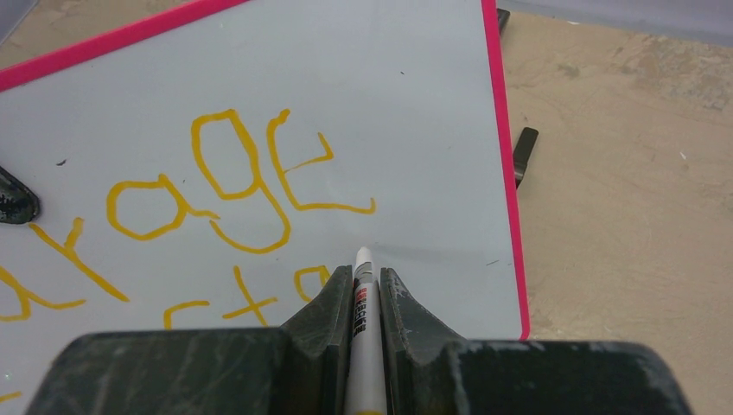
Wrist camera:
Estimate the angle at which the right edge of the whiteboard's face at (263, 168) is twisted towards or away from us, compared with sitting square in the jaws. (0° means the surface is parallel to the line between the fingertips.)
away from us by 14 deg
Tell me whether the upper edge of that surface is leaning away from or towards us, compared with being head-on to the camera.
towards us
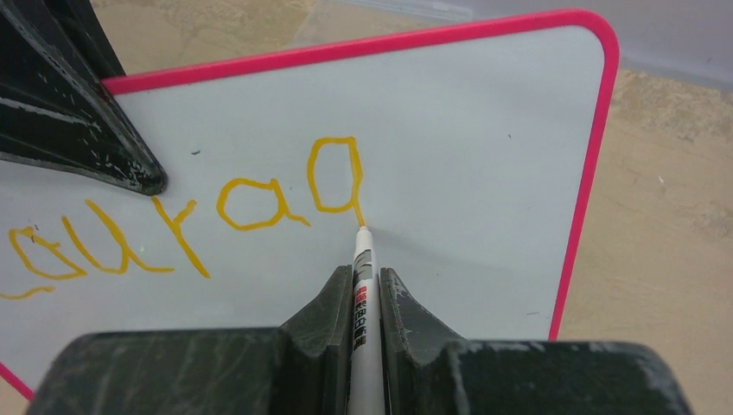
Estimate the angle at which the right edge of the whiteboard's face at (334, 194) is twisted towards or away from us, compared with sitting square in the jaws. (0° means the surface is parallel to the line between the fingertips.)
away from us by 5 deg
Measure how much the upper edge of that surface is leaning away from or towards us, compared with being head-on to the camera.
towards us by 29 deg
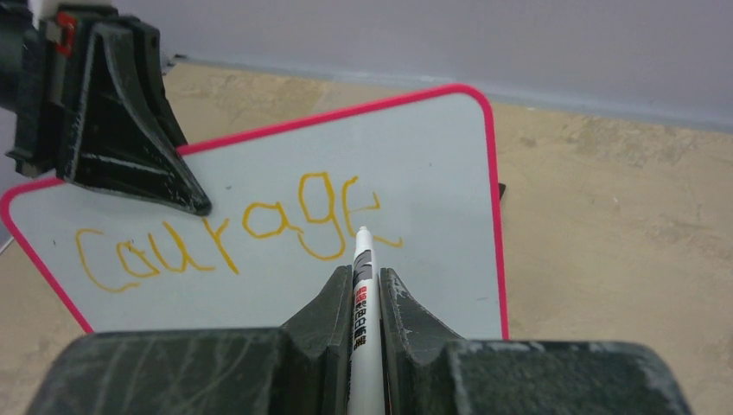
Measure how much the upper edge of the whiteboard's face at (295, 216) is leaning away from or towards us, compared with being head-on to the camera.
towards us by 26 deg
